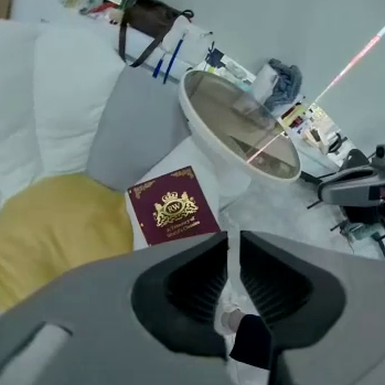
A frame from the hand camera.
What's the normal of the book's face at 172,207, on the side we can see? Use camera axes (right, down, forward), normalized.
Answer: x=0.10, y=-0.11, z=-0.99
